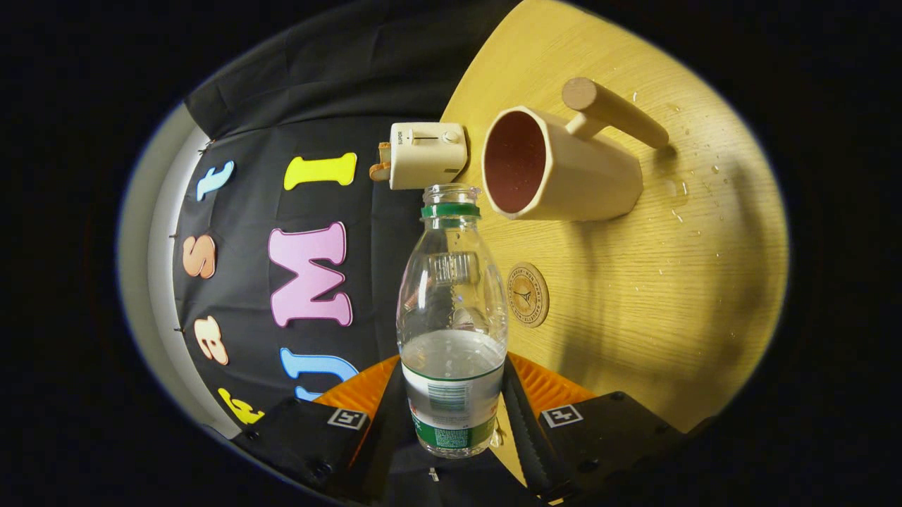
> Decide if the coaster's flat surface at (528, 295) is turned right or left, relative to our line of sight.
Left.
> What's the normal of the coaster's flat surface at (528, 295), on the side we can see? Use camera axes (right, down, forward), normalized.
(-0.96, 0.06, -0.27)
